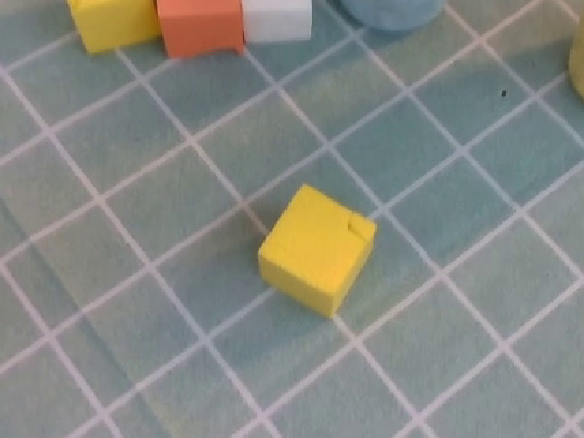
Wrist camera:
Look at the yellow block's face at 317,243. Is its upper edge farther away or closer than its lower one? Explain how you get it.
Normal (right, down, forward): [-0.03, -0.37, -0.93]
Result: farther away
